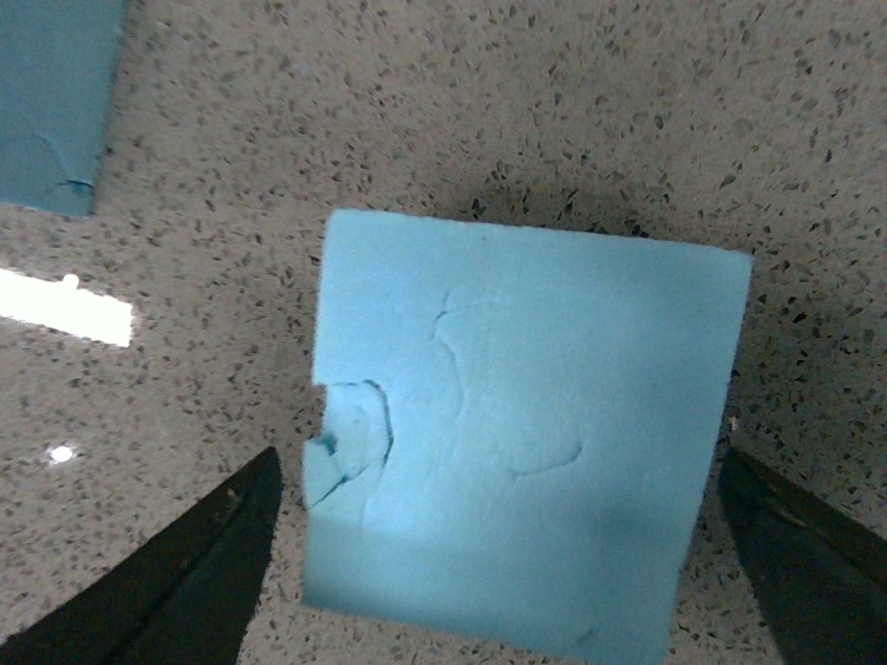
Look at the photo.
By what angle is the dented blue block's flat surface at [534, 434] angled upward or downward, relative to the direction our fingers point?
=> 26° upward.
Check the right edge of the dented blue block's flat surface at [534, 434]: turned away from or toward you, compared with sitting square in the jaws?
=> Toward me.
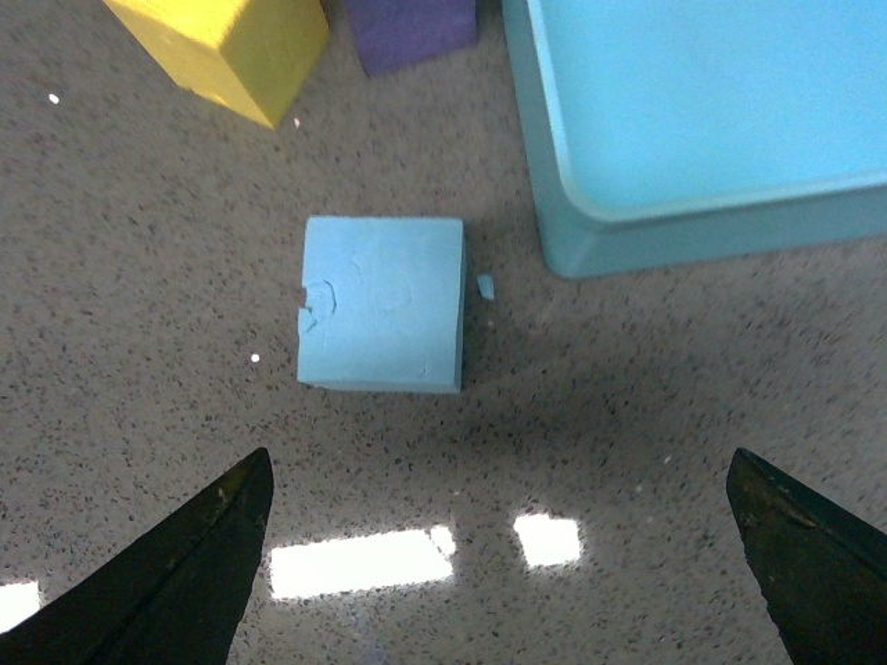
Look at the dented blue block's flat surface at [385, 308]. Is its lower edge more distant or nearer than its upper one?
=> Nearer.
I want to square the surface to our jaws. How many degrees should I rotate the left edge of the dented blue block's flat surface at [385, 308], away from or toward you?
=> Turn it 4° toward me.
